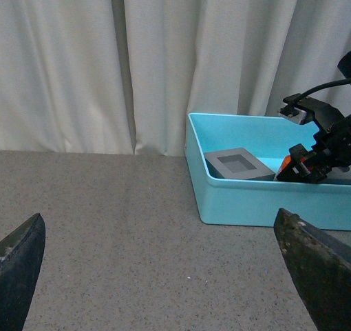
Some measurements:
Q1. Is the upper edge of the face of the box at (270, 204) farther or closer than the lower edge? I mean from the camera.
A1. Closer.

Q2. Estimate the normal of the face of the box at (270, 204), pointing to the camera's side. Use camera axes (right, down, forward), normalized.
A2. x=0.07, y=0.64, z=-0.76

